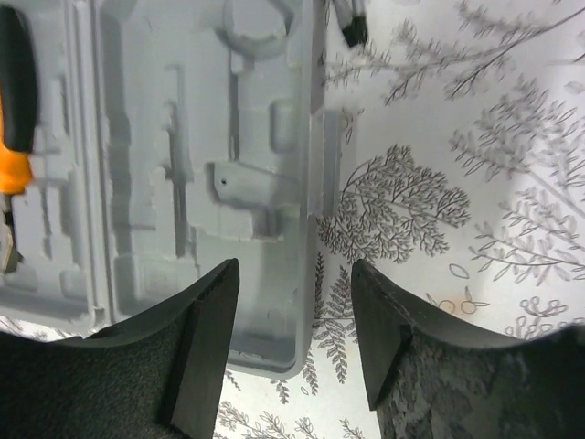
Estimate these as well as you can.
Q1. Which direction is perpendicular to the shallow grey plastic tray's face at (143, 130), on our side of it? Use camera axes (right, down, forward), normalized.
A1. [-0.33, 0.04, -0.94]

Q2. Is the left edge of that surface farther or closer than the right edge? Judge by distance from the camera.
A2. farther

